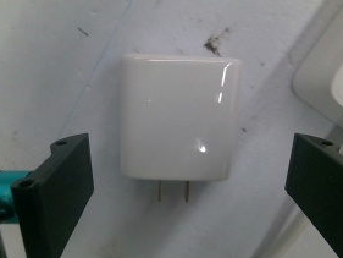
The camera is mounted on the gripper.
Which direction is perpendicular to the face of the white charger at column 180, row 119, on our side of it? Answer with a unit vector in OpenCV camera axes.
[0.01, 0.13, -0.99]
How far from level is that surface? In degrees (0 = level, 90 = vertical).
4 deg
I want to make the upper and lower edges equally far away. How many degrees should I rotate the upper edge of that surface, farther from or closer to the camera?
turn it farther from the camera by 5 deg
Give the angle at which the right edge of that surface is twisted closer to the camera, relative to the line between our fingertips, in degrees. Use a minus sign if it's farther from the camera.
0
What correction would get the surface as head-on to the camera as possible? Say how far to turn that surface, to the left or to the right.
turn it left by 2 deg
